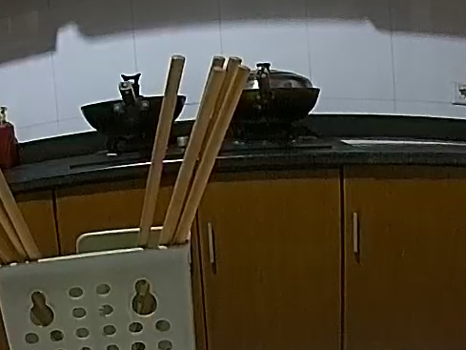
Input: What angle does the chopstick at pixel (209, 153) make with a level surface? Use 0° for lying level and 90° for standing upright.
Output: 65°.
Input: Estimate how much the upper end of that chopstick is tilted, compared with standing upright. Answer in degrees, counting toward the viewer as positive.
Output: 13
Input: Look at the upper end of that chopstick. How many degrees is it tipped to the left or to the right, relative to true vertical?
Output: To the right by 21°.
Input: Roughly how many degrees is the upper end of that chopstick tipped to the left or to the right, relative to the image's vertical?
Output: To the right by 19°.
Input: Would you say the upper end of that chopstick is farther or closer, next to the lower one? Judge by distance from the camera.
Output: Closer.
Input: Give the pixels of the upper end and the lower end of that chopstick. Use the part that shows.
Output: (242, 62) and (179, 245)
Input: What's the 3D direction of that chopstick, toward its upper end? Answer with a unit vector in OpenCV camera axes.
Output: (0.32, -0.91, -0.27)
